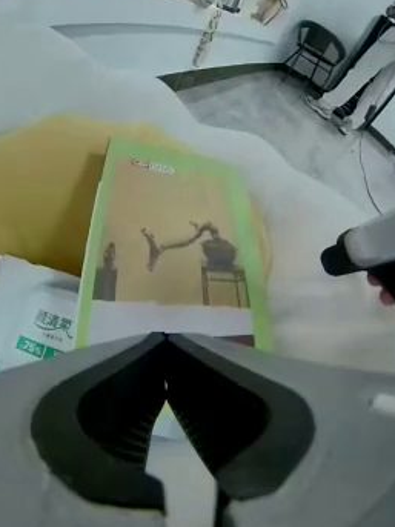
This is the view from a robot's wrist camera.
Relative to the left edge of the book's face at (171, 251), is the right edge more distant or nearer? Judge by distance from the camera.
More distant.
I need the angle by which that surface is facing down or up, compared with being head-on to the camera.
Up by 24 degrees.
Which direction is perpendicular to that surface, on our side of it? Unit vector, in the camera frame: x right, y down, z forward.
x=0.40, y=-0.34, z=-0.85
